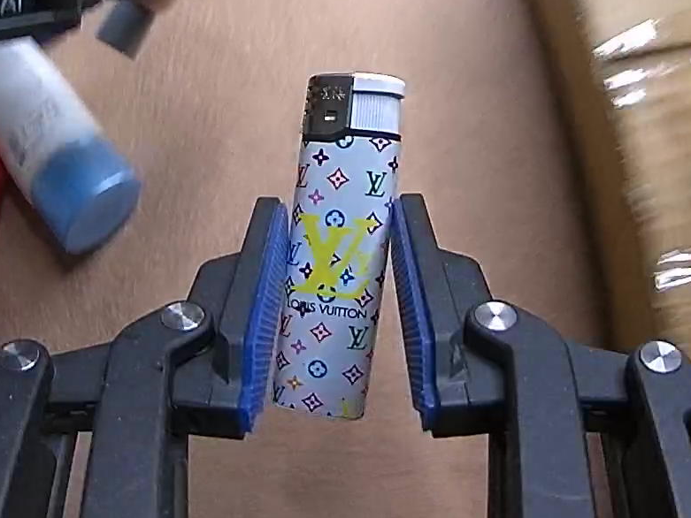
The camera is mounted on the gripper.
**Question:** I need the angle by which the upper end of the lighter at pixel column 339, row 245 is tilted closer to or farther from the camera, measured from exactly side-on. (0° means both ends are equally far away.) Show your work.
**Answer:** Ends: upper column 359, row 72; lower column 317, row 416
Axis, lower to upper (right, down, forward): (0.11, -0.99, 0.04)
Result: farther from the camera by 4 deg

